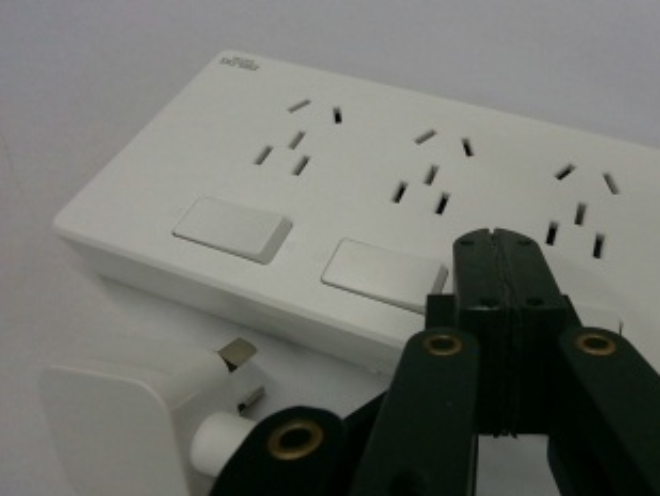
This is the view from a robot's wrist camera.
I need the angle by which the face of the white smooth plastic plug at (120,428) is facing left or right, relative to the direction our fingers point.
16° left.
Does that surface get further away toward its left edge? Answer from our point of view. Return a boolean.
True
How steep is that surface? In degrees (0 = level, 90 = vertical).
51°.
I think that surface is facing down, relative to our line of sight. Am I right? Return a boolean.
True
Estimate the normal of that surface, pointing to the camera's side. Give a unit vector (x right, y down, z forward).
x=-0.50, y=0.26, z=-0.83
